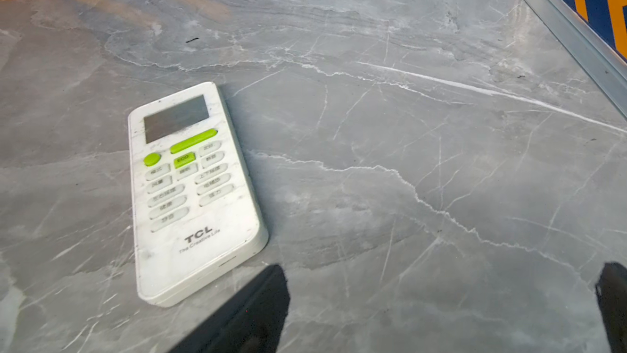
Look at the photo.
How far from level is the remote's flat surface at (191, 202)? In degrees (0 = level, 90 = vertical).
1°.

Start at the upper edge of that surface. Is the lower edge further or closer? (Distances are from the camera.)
Closer.

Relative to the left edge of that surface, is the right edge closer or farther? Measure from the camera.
Closer.

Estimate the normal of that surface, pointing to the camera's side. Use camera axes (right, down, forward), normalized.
x=-0.29, y=-0.52, z=-0.80

